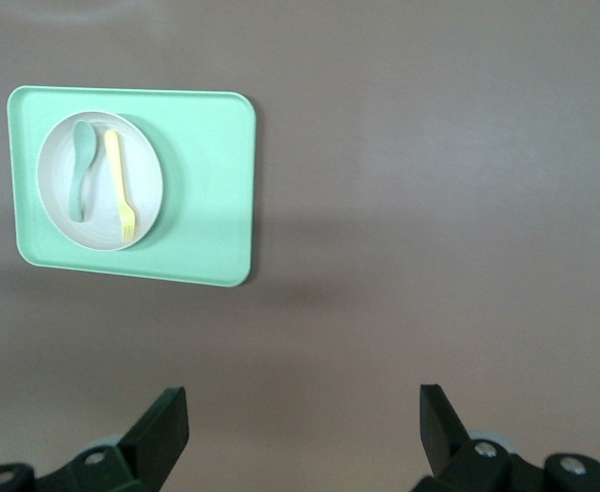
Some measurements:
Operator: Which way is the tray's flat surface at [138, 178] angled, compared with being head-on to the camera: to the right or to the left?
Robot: left
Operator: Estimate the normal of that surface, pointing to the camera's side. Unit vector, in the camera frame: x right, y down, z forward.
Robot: [-0.22, 0.14, -0.96]
